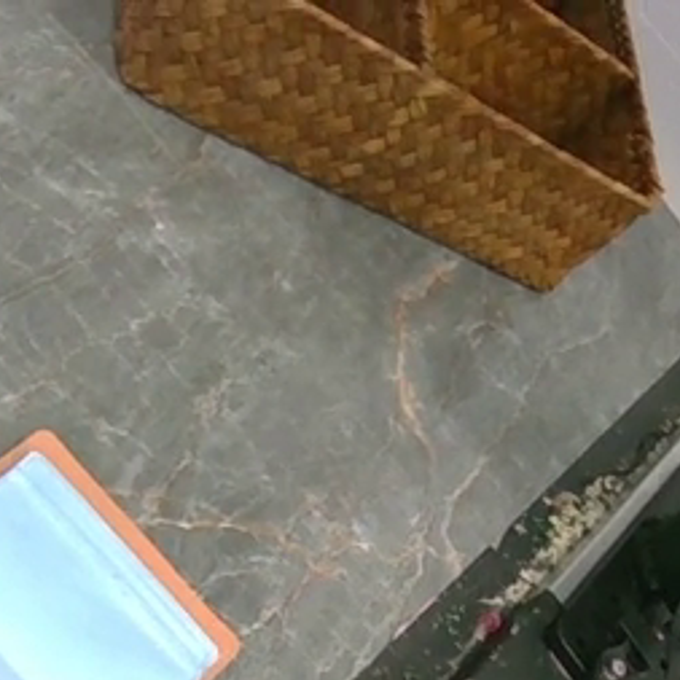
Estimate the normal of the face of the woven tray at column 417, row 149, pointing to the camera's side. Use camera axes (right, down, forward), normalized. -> x=0.07, y=0.81, z=-0.59
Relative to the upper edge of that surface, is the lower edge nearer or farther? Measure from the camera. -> Farther
